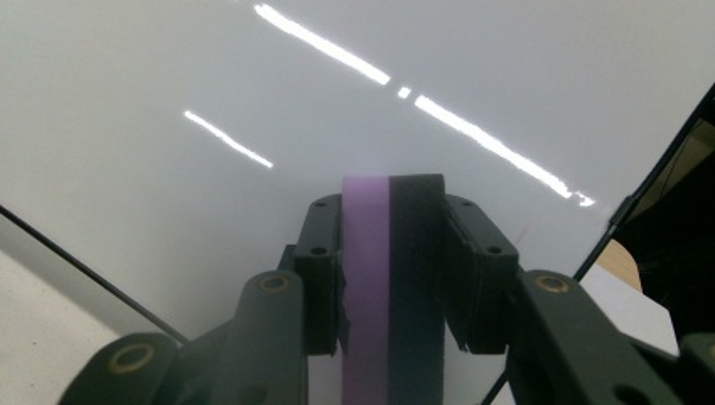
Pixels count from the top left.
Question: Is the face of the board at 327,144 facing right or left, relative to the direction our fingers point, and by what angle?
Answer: 5° left

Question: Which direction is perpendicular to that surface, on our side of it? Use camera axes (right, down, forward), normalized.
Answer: [-0.07, 0.03, -1.00]

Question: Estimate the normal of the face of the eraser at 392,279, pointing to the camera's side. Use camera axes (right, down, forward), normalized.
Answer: [-0.05, 0.02, -1.00]

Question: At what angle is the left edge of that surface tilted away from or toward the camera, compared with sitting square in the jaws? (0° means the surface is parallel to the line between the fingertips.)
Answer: 4° away

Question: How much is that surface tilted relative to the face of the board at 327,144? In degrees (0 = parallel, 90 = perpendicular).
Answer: 1°

